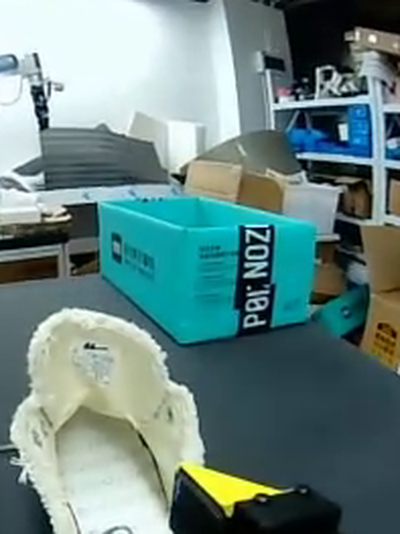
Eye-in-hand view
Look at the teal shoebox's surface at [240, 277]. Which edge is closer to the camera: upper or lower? Upper.
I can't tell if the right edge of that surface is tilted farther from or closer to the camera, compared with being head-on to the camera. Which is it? Farther.
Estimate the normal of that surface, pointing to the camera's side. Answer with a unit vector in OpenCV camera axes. (0.49, 0.25, -0.83)
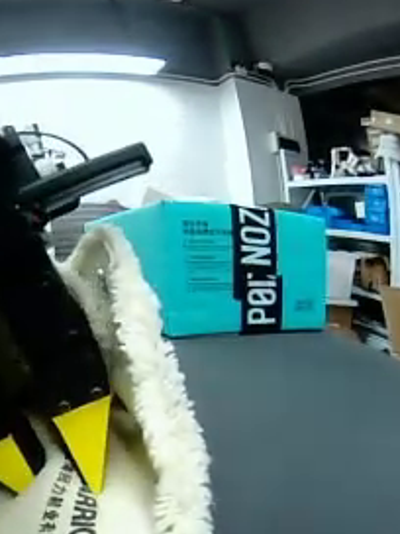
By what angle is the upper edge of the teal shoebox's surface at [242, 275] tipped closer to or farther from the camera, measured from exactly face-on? 6 degrees closer.
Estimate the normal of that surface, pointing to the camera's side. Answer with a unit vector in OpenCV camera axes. (0.47, 0.06, -0.88)
